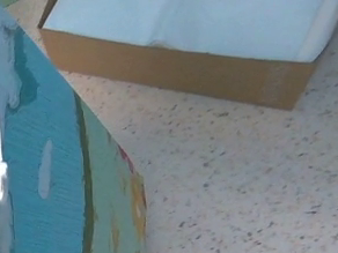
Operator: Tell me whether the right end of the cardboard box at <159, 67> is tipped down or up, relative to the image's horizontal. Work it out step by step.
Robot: Ends: right <304, 91>; left <34, 47>
Result: Down.
